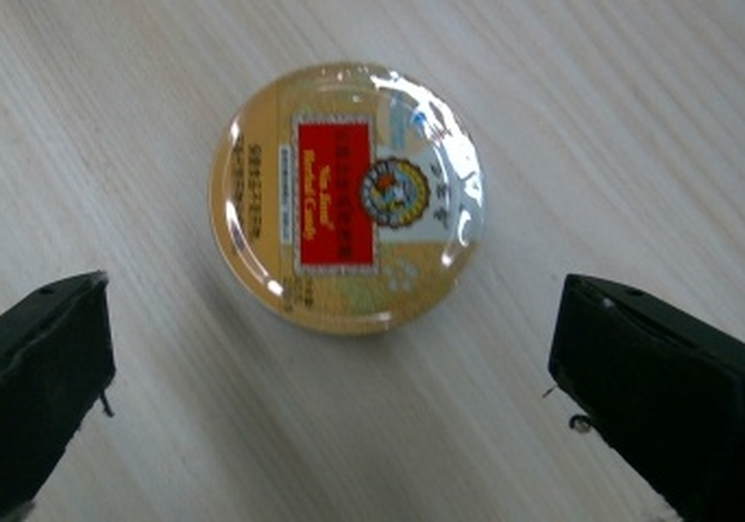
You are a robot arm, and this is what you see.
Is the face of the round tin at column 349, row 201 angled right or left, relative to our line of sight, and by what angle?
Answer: Right by 7°
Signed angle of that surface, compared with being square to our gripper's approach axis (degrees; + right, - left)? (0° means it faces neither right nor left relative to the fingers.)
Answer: -1
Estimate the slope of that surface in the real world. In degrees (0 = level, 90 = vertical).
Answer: 2°
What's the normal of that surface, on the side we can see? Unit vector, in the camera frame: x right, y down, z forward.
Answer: [0.16, -0.06, -0.98]
